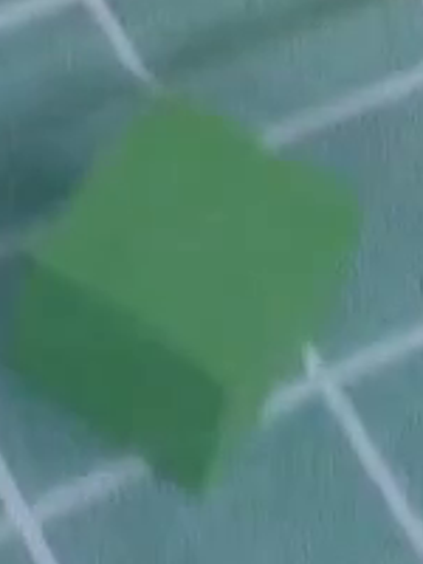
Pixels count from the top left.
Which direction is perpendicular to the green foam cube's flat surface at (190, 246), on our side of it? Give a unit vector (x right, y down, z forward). (0.15, -0.47, -0.87)
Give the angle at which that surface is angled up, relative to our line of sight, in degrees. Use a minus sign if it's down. 29
